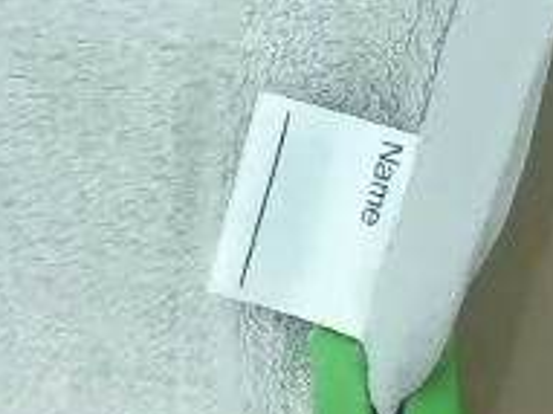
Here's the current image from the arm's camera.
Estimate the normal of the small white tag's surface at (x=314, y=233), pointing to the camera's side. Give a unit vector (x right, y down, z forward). x=-0.48, y=-0.15, z=-0.86
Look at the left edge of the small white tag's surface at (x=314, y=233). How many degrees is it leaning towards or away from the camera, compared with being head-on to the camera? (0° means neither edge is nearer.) 27° away from the camera
